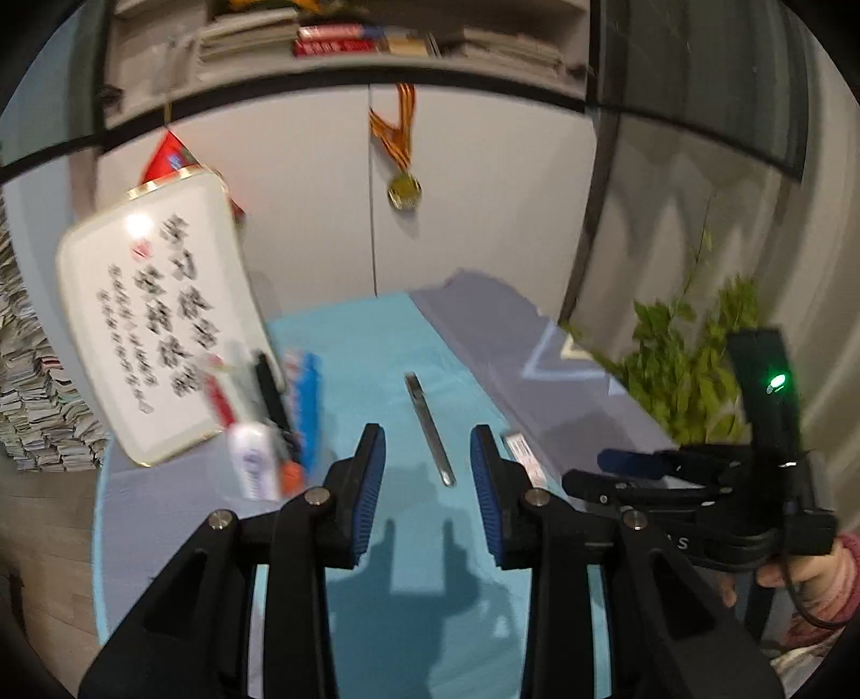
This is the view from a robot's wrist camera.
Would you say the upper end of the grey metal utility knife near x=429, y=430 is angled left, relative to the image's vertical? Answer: yes
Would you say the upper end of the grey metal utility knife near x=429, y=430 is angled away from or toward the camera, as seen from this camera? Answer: away
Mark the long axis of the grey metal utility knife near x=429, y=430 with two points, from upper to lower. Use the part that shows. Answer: x=408, y=372 and x=452, y=487
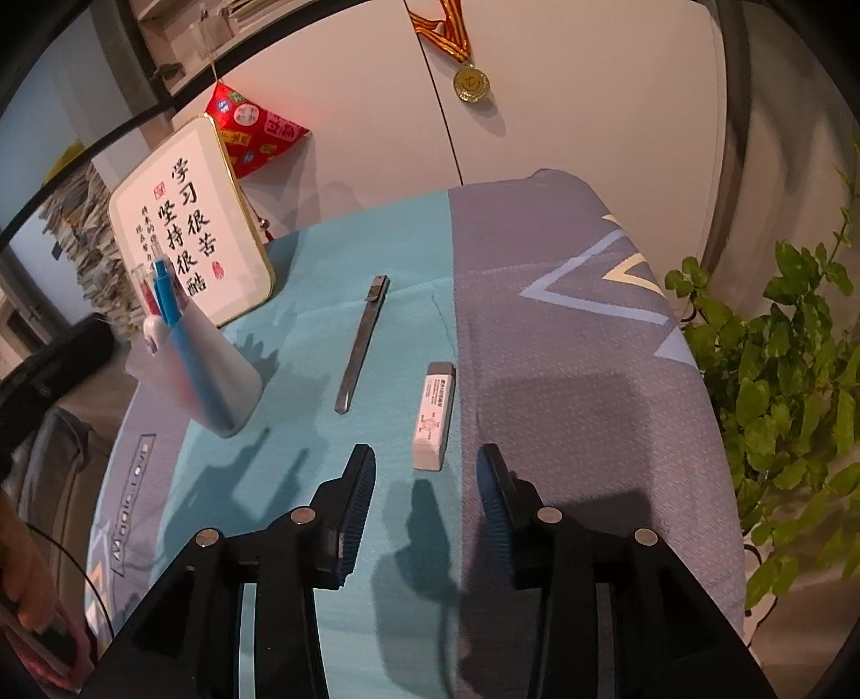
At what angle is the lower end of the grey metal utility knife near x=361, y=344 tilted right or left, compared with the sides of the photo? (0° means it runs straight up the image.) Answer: left by 17 degrees
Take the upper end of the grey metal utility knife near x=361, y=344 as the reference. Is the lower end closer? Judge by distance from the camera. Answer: yes
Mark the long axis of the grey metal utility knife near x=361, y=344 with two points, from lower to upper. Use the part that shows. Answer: x=340, y=414 and x=384, y=274
